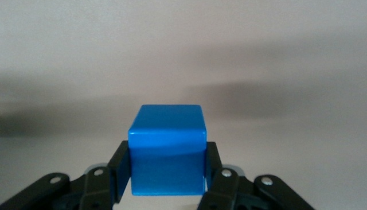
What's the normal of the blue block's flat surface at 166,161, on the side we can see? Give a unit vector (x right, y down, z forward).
[0.00, 0.29, -0.96]
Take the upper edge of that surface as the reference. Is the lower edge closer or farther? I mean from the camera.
farther
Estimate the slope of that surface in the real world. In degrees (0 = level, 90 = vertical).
6 degrees
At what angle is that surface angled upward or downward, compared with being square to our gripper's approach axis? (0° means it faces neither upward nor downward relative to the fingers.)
2 degrees down
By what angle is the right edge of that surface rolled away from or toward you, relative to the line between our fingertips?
0 degrees
